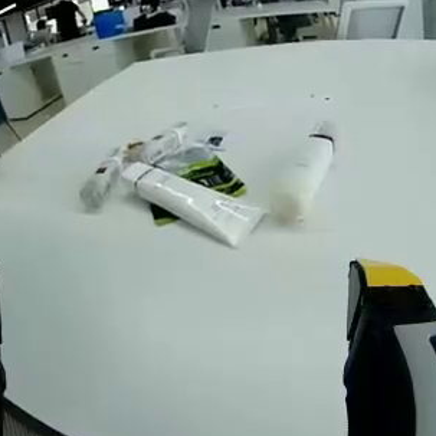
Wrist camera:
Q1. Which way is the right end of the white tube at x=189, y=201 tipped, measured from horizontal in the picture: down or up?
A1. down

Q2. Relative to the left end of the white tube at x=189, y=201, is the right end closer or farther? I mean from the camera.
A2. closer

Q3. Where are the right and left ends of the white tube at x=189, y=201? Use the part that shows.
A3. x=254, y=232 and x=124, y=168

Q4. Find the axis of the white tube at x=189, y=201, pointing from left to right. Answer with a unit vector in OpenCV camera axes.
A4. (0.83, 0.41, -0.38)

